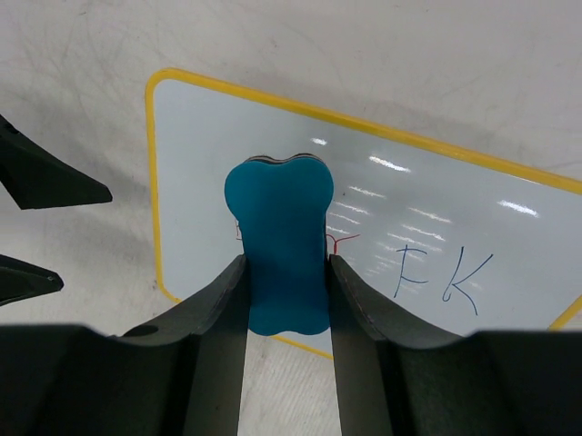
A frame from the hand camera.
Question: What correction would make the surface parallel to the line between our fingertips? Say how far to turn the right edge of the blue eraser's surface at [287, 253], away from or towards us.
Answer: Turn it away from us by 1 deg

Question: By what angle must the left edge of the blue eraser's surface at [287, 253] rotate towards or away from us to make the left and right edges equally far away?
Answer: Turn it towards us by 2 deg

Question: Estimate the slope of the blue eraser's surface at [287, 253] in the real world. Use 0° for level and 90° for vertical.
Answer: 25 deg

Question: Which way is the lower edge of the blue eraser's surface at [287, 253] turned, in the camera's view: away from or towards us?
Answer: Away from us

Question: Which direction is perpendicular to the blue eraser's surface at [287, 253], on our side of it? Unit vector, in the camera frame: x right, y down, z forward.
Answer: (-0.03, 0.32, -0.95)

